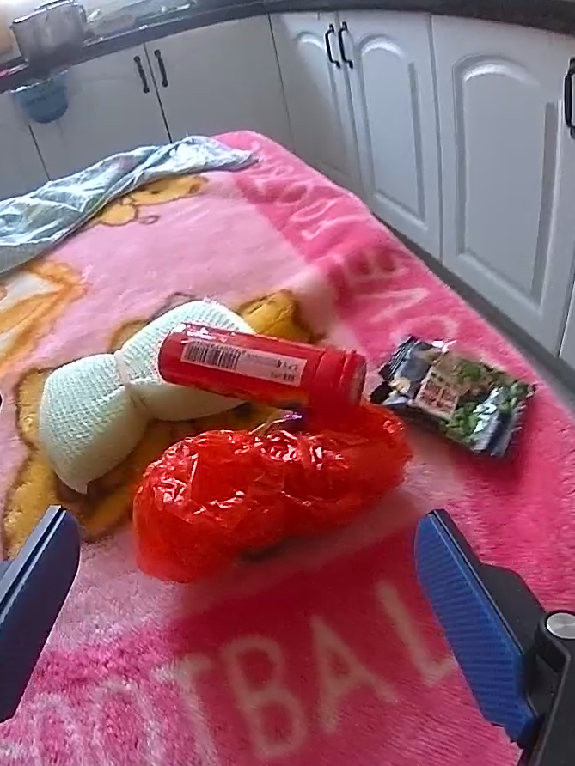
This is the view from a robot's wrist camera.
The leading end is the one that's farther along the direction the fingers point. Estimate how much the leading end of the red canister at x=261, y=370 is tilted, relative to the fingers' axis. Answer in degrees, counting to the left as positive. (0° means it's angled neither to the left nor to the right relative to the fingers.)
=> 65
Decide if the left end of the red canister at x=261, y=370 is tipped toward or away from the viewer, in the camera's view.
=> Away
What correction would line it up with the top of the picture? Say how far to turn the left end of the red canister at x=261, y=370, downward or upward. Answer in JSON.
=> {"turn": "down", "degrees": 11}
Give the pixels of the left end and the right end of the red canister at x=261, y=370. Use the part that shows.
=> x=159, y=350 and x=362, y=389
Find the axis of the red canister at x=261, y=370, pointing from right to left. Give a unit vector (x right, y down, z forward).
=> x=-0.93, y=-0.19, z=0.32
